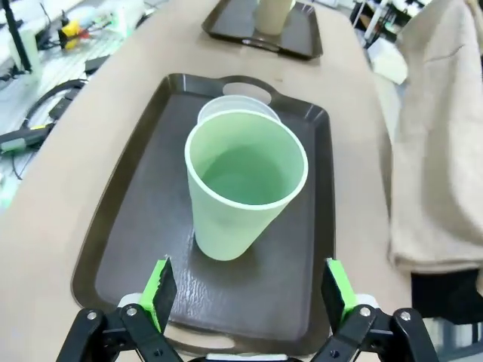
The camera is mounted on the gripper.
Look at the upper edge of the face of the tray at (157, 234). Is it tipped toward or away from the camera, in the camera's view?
away
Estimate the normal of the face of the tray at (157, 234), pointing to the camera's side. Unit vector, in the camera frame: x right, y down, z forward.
(0.17, -0.54, -0.83)
